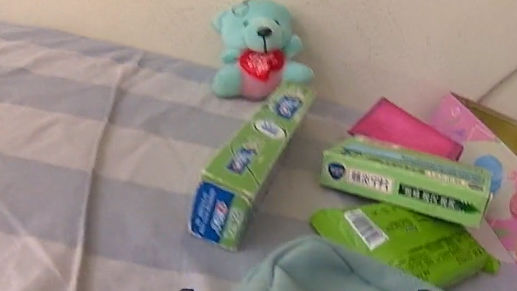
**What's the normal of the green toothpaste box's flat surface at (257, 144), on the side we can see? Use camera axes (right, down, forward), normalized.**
x=0.34, y=-0.82, z=-0.47

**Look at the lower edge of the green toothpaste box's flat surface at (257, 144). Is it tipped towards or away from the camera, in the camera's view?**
towards

